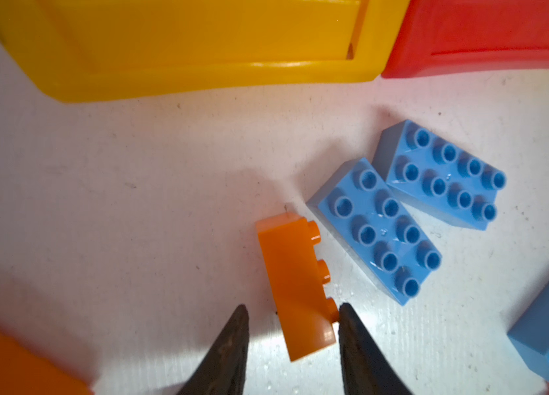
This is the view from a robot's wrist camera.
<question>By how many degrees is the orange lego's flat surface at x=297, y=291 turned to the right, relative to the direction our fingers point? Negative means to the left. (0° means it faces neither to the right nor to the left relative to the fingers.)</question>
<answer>6</answer>
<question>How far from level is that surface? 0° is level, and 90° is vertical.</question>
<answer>7°.</answer>
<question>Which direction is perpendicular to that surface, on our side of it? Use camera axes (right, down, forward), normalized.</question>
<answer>(0.02, -0.05, -1.00)</answer>
